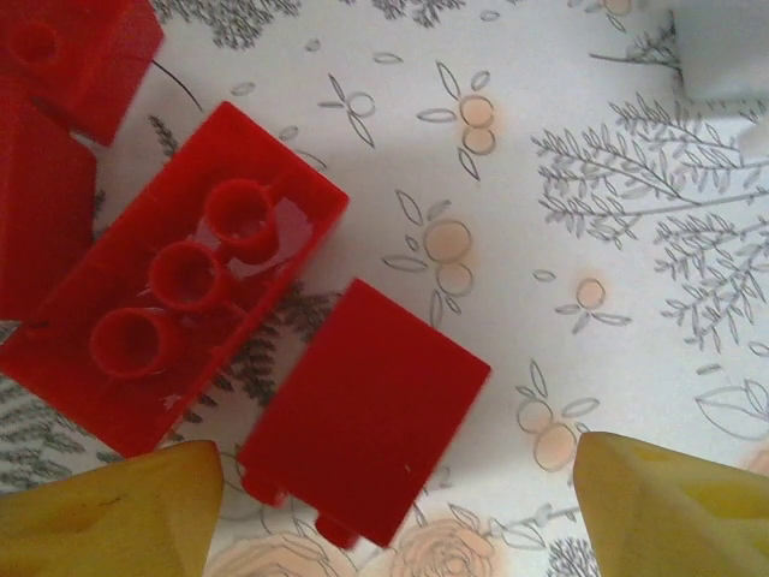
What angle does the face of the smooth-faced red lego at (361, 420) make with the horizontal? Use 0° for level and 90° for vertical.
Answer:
1 degree
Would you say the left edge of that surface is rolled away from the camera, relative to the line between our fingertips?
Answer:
no
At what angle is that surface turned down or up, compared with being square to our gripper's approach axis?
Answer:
32 degrees up
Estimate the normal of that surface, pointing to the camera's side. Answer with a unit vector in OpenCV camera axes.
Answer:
x=0.18, y=-0.11, z=-0.98
